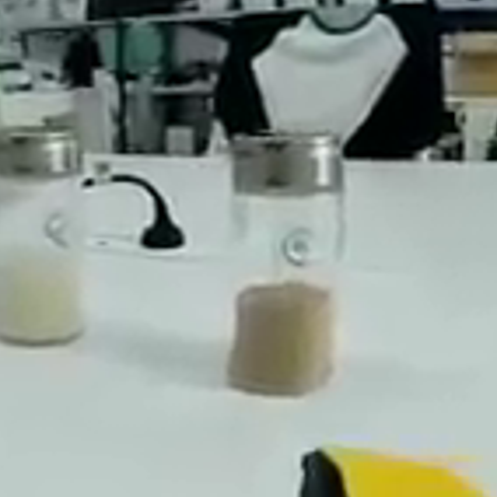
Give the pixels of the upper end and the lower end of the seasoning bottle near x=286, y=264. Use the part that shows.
x=286, y=135 and x=280, y=393

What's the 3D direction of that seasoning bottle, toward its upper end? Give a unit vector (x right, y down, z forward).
(-0.01, -0.97, -0.24)

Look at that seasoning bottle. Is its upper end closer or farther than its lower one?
Closer

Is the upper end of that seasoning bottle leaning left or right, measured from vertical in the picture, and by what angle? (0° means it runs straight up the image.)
Right by 1 deg

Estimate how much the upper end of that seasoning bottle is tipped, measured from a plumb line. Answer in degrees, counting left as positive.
1

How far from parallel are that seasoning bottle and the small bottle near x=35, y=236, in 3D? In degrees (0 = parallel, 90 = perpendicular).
2 deg

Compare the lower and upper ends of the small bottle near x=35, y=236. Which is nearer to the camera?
Upper

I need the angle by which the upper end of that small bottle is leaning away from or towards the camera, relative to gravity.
Towards by 1 deg

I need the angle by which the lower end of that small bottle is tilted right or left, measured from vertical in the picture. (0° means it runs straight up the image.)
Right by 2 deg

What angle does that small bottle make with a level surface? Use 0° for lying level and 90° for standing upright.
89 deg

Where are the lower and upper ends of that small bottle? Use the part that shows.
x=37, y=343 and x=31, y=129

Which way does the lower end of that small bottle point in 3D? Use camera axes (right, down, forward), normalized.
(-0.02, 0.97, 0.26)

